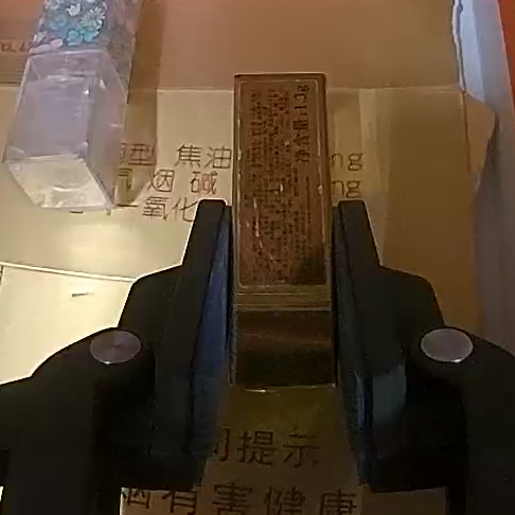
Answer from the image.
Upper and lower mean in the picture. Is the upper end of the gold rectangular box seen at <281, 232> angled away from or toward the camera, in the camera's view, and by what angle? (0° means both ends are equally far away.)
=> 13 deg away
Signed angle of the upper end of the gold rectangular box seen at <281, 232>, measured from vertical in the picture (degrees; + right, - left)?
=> 3
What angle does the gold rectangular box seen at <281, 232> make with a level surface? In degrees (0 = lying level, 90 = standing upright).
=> 10 deg
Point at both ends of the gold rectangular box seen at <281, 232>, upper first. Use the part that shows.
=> <289, 74> and <273, 388>
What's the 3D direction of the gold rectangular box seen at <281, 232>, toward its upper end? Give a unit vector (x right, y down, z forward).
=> [0.06, -0.98, 0.17]
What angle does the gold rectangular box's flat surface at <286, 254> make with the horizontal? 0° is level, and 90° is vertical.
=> 11 deg
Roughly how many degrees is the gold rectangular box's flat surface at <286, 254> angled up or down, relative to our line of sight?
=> 10 deg up
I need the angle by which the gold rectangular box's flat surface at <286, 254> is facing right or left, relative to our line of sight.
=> 5 deg left
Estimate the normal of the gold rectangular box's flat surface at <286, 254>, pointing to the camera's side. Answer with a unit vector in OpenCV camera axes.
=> [-0.13, -0.16, -0.98]
